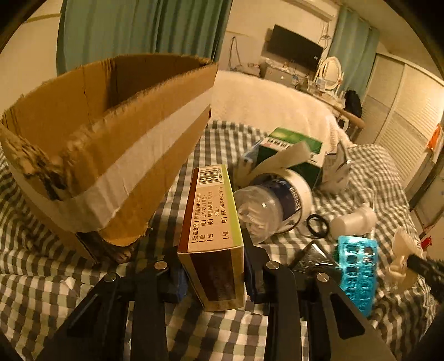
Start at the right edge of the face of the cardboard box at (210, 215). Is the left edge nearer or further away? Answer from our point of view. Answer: further away
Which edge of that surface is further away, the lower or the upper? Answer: upper
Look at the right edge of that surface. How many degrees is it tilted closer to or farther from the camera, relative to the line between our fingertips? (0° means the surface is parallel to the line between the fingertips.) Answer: 8 degrees closer
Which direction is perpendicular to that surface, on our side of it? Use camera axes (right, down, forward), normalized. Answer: x=-0.11, y=-0.89, z=-0.45
